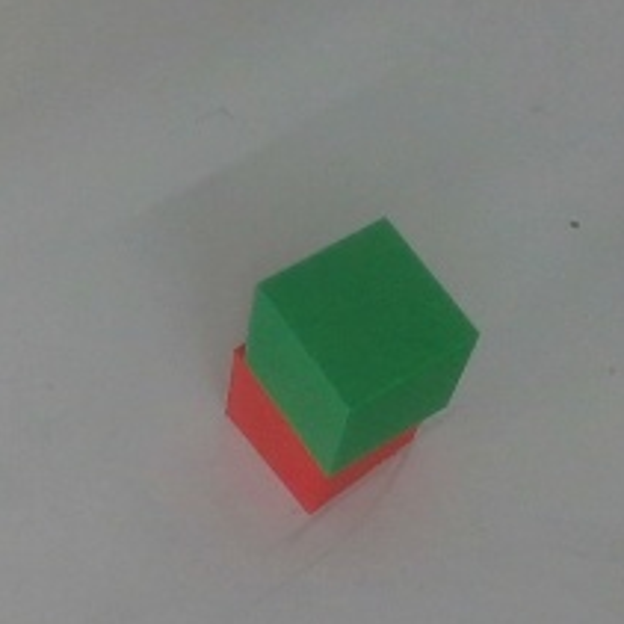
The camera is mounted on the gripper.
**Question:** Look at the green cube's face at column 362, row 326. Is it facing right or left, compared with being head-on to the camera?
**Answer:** Right.

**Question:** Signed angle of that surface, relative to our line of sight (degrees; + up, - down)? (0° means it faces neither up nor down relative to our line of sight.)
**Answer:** 23

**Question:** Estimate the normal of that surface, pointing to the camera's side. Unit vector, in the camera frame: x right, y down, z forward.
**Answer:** [0.14, -0.39, -0.91]

